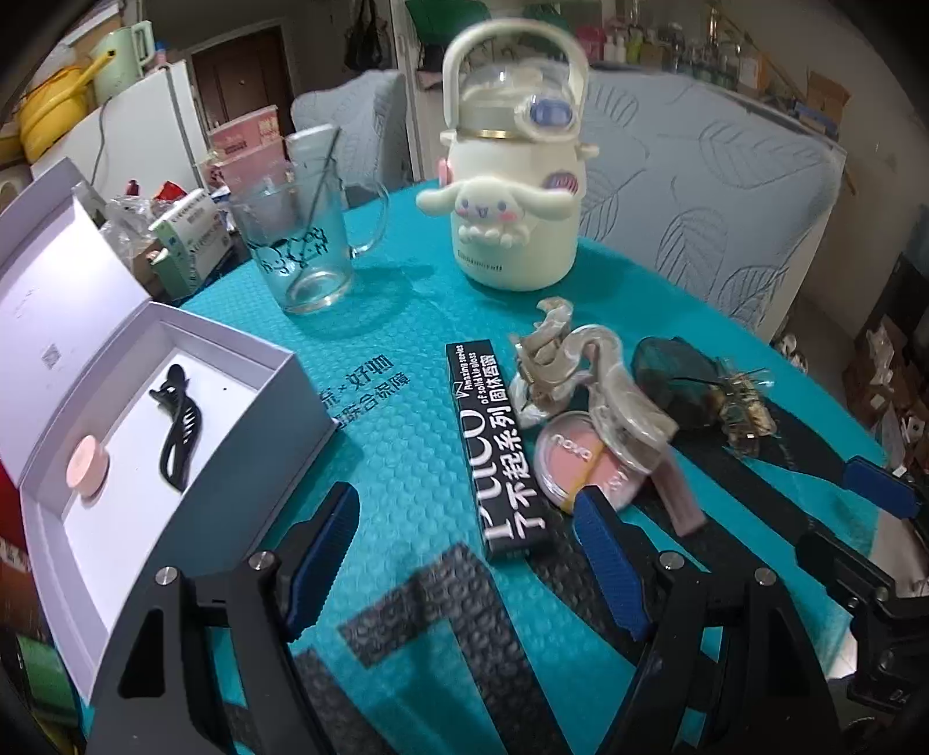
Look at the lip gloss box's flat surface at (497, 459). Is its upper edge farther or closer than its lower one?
Farther.
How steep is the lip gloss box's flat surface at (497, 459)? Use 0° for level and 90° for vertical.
0 degrees.
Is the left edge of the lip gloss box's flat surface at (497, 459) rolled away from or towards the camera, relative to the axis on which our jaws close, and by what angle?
Away by 4 degrees.
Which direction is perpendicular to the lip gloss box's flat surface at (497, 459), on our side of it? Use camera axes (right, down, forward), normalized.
[-0.05, -0.65, -0.76]
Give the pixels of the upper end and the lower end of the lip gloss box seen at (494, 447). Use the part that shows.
(464, 339) and (523, 554)
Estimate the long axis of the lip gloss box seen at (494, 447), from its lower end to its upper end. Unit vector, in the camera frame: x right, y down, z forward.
[-0.19, -0.74, 0.65]
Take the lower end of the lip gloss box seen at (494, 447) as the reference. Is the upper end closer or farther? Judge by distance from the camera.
Farther.
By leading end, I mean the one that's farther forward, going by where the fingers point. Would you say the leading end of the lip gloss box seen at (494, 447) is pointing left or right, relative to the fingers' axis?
Left.
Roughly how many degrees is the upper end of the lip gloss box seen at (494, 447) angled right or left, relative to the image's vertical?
Left by 15 degrees.
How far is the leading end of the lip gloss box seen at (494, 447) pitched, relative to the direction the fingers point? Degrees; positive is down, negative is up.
-36
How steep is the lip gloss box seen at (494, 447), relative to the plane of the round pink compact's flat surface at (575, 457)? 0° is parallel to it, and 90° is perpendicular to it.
2 degrees.
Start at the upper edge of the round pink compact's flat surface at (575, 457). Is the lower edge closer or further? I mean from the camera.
Closer.
